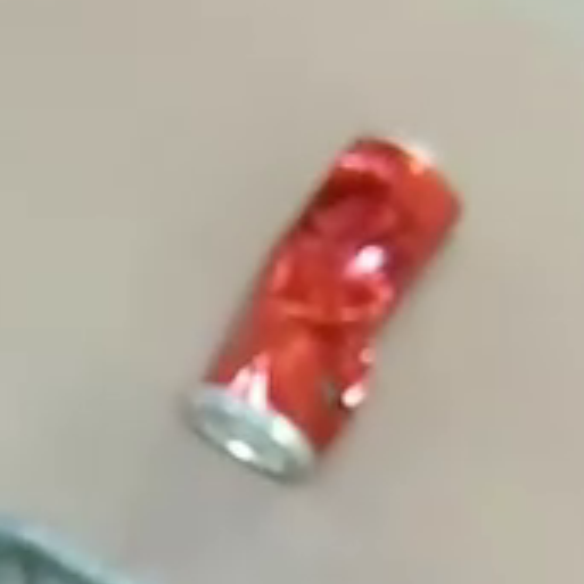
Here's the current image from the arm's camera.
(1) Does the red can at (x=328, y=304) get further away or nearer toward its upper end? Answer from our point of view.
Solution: Further away.
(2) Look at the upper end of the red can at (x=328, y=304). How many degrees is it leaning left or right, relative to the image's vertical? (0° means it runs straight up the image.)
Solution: Right by 30°.
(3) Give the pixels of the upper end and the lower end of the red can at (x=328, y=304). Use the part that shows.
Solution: (x=417, y=149) and (x=235, y=458)
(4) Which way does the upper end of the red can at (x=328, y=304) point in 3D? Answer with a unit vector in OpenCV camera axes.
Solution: (0.50, -0.80, 0.33)
